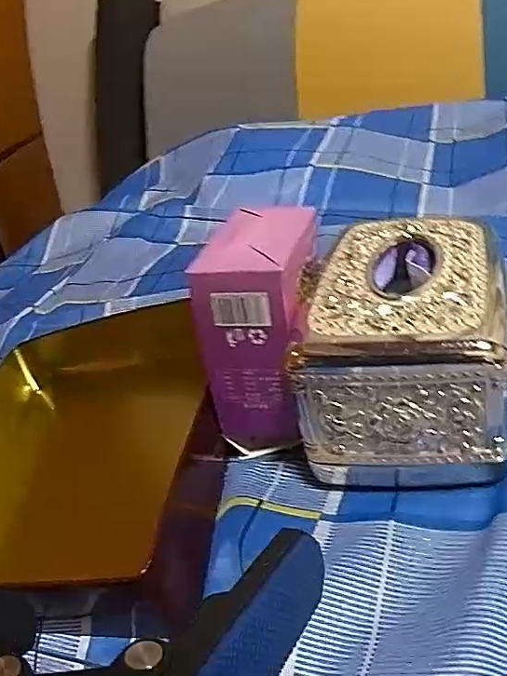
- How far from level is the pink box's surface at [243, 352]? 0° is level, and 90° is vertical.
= 88°
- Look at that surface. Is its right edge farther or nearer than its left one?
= nearer
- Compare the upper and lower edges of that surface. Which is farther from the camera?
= lower
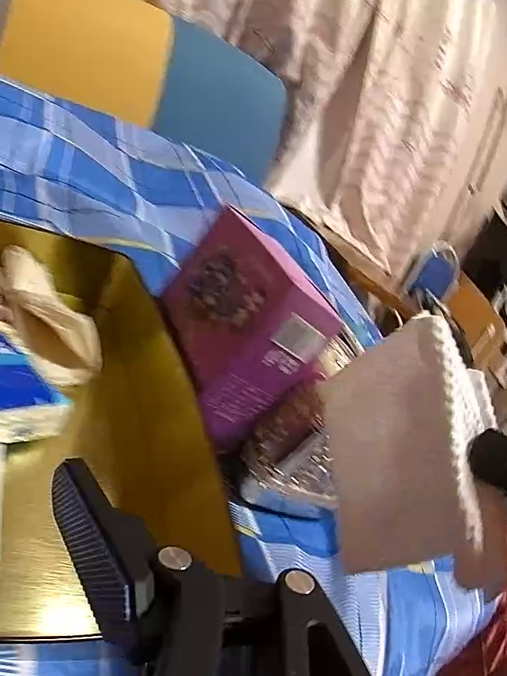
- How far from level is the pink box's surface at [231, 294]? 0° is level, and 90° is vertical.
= 80°
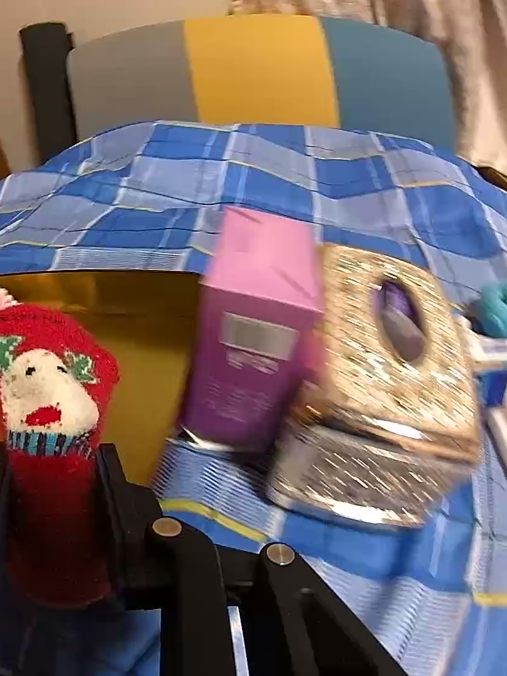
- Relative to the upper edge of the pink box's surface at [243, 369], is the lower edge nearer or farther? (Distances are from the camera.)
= farther
